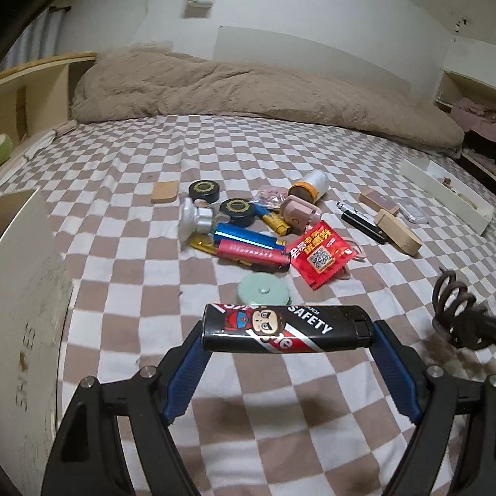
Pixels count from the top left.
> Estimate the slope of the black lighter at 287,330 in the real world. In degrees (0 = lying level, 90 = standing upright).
3 degrees
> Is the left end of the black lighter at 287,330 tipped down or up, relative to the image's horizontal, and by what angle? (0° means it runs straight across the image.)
0 degrees
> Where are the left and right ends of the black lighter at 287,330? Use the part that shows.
202,327 and 372,327
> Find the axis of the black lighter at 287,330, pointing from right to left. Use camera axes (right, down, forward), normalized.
[-1.00, -0.05, 0.02]
